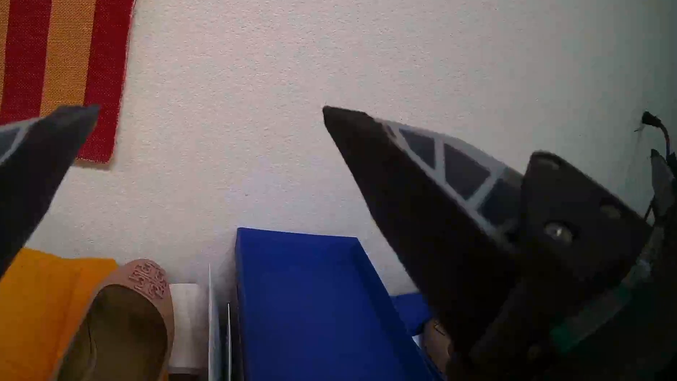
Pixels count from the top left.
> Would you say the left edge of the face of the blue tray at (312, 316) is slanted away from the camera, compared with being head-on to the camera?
No
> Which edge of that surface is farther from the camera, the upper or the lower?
Upper
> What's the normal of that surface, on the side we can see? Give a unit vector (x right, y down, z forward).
x=0.25, y=-0.84, z=-0.48
